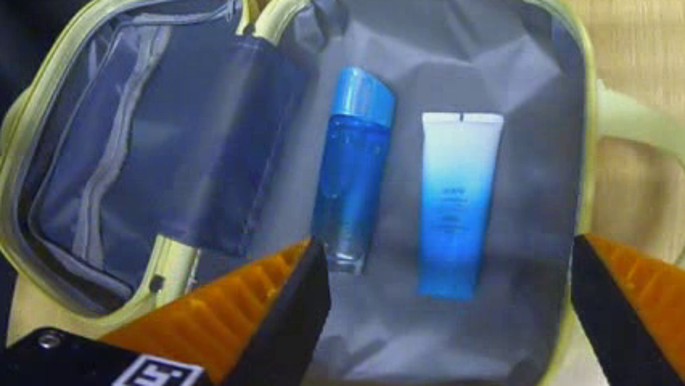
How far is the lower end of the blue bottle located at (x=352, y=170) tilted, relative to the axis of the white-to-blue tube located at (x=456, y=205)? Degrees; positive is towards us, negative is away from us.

-4

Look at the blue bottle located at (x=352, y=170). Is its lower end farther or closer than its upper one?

Closer.

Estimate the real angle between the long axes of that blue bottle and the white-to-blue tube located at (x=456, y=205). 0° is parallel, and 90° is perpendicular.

4°.

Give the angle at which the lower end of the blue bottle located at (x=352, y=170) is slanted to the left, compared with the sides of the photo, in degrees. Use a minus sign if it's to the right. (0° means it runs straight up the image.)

9

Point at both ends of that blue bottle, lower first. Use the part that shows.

(x=337, y=270) and (x=368, y=70)

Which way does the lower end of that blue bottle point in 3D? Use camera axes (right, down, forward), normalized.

[-0.14, 0.98, -0.14]

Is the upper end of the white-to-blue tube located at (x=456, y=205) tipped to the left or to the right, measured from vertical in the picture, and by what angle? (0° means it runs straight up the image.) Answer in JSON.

{"direction": "right", "degrees": 7}

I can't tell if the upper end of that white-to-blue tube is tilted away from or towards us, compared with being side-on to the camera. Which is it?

Away.

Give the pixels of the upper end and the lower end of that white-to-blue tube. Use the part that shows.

(x=467, y=111) and (x=444, y=299)

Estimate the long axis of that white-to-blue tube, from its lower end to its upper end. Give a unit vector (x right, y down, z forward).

[0.18, -0.96, 0.20]

